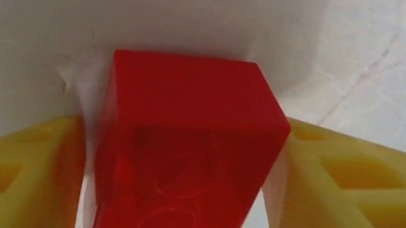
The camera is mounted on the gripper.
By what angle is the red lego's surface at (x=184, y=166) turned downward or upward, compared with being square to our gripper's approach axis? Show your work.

Normal (right, down, forward): x=0.20, y=0.72, z=-0.66
Fingers: x=-0.07, y=-0.69, z=0.72
Result: Down by 3°

